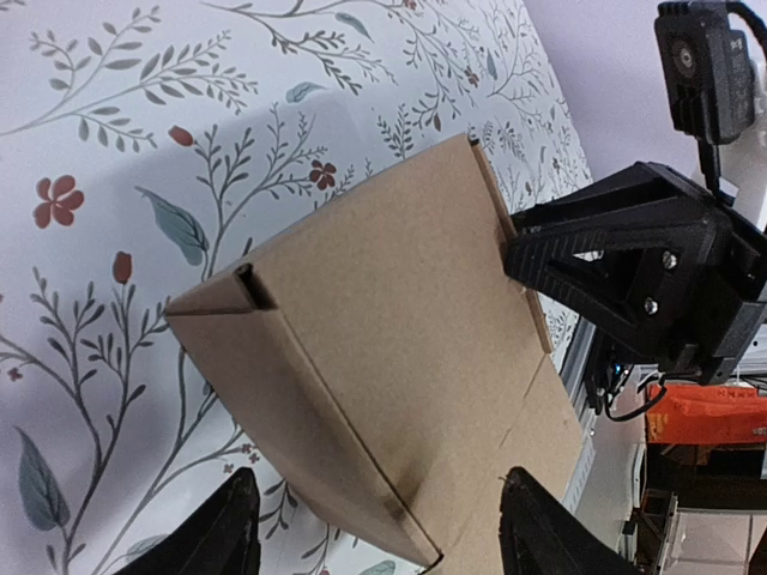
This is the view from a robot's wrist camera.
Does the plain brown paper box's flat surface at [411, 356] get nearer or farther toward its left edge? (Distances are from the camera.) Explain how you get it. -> Normal (right, down, forward): x=0.73, y=-0.13, z=-0.67
Result: nearer
